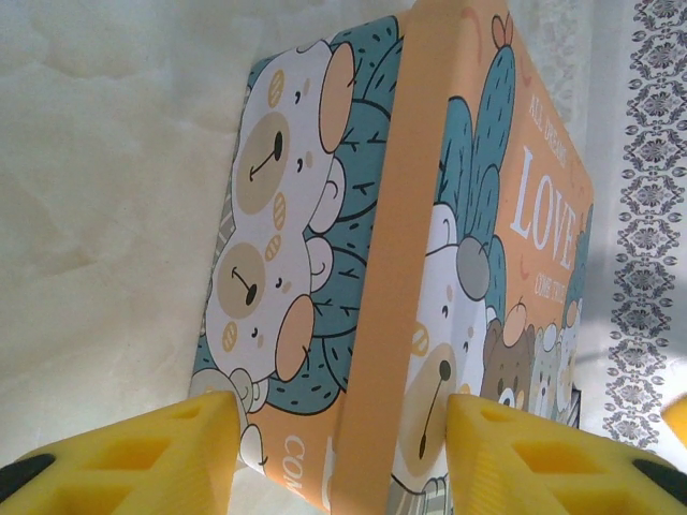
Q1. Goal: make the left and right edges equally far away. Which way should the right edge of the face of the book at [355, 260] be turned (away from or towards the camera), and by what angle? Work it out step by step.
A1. Normal (right, down, forward): [-0.65, -0.17, -0.74]
Result: Turn it away from the camera by 39°.

